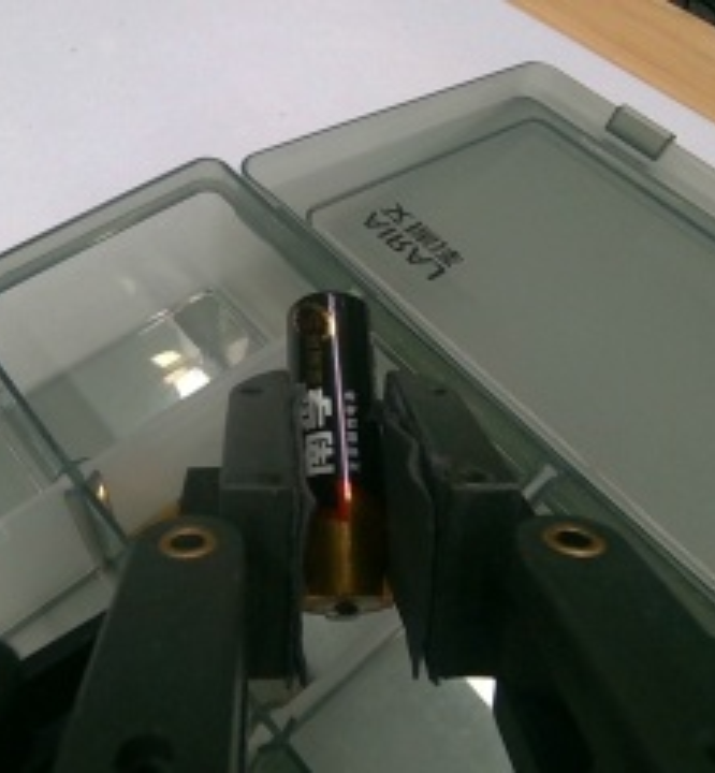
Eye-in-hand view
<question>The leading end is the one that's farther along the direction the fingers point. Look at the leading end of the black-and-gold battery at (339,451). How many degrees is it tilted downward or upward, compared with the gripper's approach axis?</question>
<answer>44 degrees up</answer>
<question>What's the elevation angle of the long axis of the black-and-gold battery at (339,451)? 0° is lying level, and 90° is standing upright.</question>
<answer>4 degrees</answer>
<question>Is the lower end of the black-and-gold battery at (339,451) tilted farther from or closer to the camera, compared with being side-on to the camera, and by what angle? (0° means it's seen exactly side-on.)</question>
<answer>25 degrees closer</answer>
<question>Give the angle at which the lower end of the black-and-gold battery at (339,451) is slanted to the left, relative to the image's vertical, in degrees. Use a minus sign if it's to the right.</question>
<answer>-4</answer>
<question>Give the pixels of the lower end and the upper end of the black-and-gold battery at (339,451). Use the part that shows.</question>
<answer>(352,616) and (327,293)</answer>
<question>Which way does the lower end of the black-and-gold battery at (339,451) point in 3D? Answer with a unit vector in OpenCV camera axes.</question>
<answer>(0.08, 0.87, -0.48)</answer>
